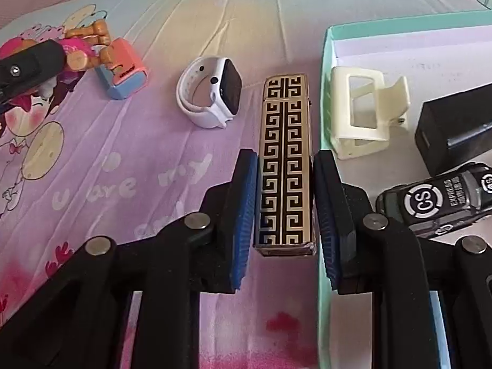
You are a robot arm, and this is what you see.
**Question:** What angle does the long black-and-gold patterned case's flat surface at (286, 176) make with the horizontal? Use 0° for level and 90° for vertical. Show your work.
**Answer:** Normal (right, down, forward): [-0.19, -0.46, -0.87]
Up: [-0.30, -0.38, -0.88]
Result: 8 degrees

